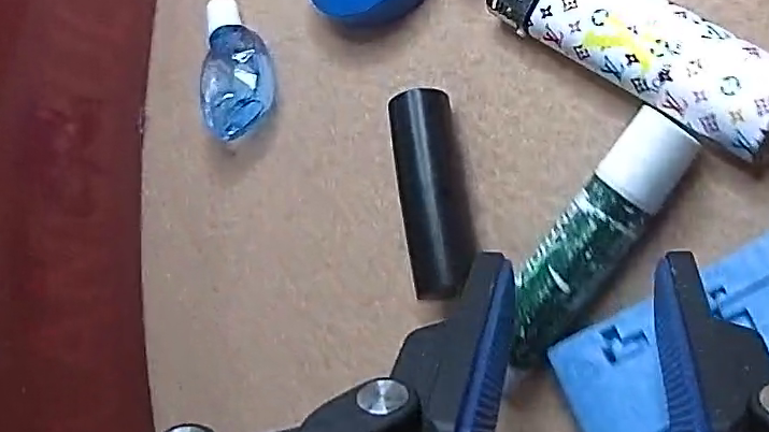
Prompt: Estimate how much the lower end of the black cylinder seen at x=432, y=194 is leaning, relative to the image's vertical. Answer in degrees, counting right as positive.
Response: 10

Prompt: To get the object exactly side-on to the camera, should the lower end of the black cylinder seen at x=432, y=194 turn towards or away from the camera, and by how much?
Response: turn it 15° away from the camera

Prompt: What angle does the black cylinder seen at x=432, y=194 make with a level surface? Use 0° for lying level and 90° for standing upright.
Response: 2°

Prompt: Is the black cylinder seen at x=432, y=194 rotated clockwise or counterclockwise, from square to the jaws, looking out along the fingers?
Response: counterclockwise

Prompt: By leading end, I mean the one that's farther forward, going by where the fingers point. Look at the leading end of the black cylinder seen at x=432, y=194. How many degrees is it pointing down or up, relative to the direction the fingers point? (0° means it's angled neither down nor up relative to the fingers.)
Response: 55° up

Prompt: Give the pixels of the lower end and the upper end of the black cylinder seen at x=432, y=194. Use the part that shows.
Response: x=452, y=300 and x=416, y=87

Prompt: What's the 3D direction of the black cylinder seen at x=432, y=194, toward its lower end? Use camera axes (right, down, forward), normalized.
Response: (0.14, 0.96, -0.23)

